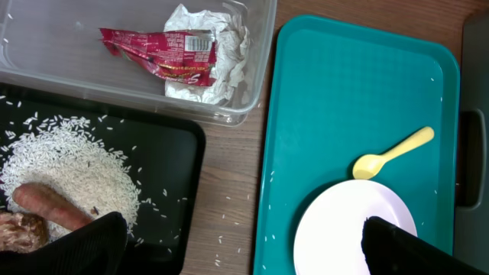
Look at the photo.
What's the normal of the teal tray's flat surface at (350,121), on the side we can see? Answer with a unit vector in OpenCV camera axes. [0.17, -0.07, -0.98]
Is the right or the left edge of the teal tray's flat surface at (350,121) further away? right
